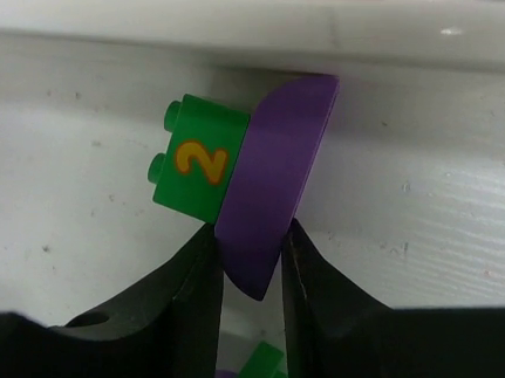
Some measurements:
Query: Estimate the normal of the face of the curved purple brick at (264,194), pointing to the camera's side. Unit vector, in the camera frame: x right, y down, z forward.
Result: (-0.12, 0.18, -0.98)
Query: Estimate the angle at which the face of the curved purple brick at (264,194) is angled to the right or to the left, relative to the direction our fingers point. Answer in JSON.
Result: {"direction": "left", "degrees": 6}
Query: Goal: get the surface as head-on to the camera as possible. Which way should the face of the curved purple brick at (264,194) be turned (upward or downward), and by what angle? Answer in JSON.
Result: {"turn": "up", "degrees": 11}
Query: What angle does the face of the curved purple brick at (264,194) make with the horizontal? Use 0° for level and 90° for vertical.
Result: 11°
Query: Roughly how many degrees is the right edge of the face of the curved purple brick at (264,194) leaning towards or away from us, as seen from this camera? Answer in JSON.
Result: {"direction": "towards", "degrees": 5}
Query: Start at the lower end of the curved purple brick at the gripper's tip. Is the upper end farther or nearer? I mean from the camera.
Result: Nearer
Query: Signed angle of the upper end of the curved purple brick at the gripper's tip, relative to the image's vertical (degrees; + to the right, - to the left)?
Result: 19
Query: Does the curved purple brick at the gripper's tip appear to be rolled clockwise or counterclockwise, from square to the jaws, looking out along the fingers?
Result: CW
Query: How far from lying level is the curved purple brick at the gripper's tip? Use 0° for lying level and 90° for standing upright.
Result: 1°
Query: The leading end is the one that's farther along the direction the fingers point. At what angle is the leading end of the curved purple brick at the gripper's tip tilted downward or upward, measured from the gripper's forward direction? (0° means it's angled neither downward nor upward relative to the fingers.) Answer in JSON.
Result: {"direction": "up", "degrees": 49}
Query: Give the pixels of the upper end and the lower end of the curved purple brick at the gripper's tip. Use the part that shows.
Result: (307,68) and (232,291)
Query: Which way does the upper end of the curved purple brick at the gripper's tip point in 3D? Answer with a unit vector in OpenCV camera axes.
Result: (0.31, -0.93, -0.20)
